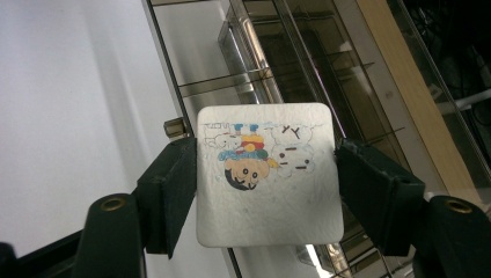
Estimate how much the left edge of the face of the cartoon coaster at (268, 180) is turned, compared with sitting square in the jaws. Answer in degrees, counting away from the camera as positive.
1
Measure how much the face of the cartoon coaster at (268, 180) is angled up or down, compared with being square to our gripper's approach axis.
26 degrees up.
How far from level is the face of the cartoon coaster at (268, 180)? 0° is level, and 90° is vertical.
20 degrees.
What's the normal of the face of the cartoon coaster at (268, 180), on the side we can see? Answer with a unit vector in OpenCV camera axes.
x=-0.01, y=-0.14, z=-0.99
